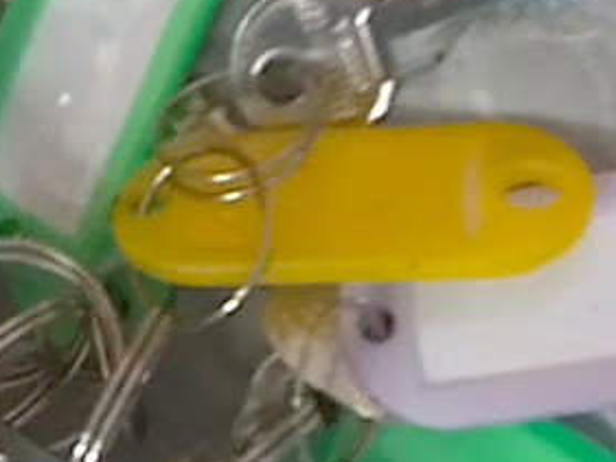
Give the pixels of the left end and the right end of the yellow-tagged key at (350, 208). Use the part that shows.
(114, 223) and (593, 192)
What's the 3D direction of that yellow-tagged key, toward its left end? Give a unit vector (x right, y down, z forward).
x=-0.98, y=0.06, z=0.19
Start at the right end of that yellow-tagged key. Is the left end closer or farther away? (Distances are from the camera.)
Farther away.
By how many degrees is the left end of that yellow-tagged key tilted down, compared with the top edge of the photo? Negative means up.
4
